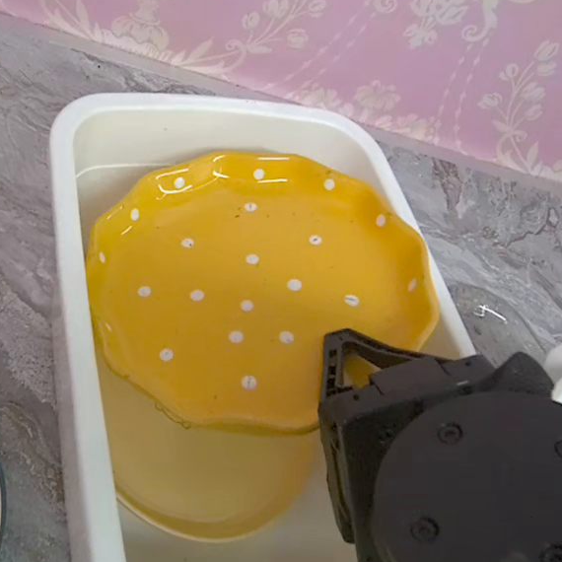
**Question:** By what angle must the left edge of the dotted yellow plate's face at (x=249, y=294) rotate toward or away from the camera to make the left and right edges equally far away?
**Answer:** turn it 1 degree away from the camera

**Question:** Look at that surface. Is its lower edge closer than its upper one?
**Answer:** yes

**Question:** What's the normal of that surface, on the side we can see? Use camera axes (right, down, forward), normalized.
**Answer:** x=0.05, y=-0.62, z=-0.78

